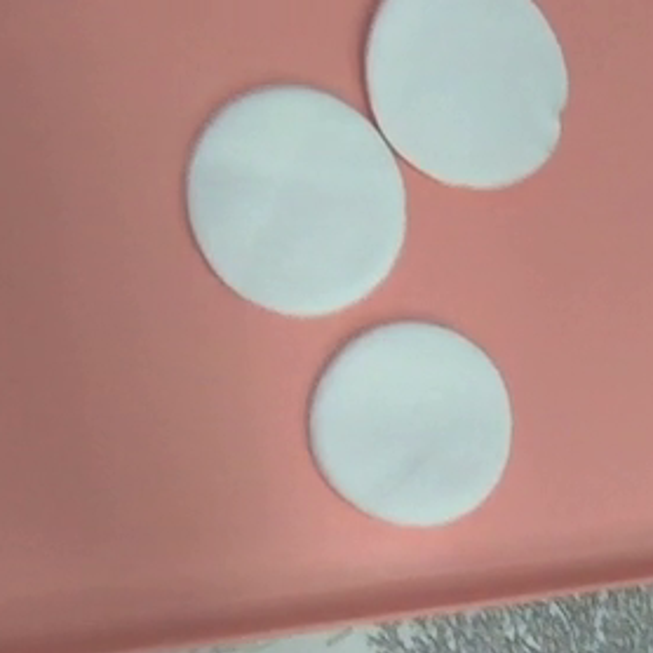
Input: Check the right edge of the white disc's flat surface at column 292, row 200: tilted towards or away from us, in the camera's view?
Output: Away from us
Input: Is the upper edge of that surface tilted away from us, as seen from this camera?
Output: Yes
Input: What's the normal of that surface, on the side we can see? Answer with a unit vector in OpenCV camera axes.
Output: x=0.19, y=-0.09, z=-0.98
